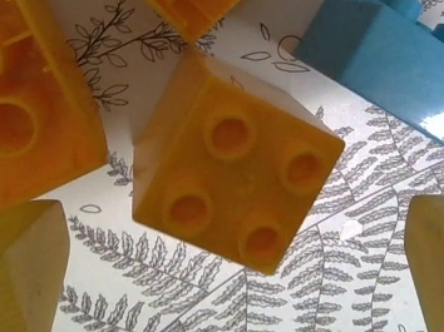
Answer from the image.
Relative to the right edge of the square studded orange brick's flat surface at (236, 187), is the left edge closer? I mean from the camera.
Yes.
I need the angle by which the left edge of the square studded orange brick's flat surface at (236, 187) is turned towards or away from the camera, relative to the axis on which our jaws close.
Towards by 7°.
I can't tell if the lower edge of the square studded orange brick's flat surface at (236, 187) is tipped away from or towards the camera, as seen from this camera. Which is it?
Away.
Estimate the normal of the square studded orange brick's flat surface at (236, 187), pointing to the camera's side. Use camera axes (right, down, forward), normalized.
[0.10, 0.38, -0.92]
